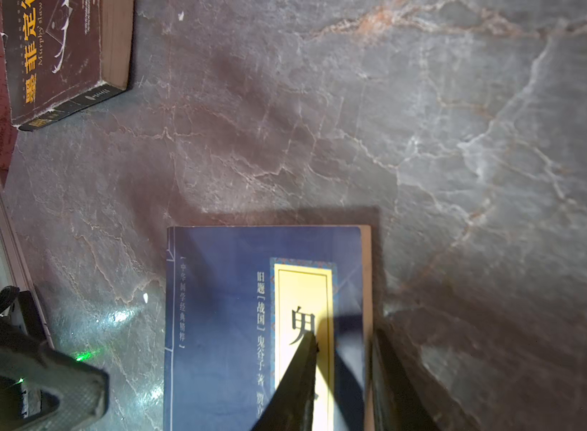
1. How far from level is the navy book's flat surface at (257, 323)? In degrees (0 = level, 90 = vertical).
1 degree.
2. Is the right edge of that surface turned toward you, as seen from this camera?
Yes.
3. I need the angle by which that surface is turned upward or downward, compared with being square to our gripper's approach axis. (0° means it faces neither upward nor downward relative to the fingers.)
Up by 28 degrees.
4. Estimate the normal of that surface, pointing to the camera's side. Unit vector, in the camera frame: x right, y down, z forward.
[-0.61, -0.01, -0.79]
